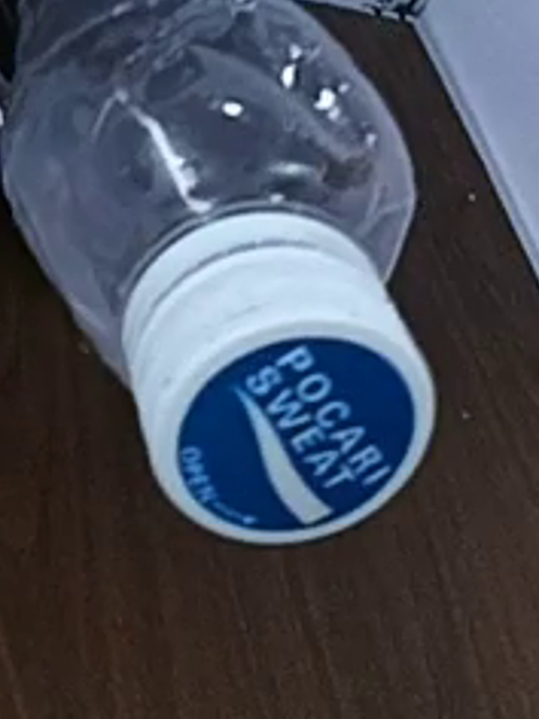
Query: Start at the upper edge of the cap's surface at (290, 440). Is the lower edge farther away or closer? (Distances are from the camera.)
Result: farther away
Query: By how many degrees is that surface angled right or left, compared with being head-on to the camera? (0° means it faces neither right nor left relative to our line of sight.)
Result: 14° right
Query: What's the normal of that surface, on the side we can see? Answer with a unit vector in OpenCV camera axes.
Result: x=0.19, y=0.51, z=-0.84
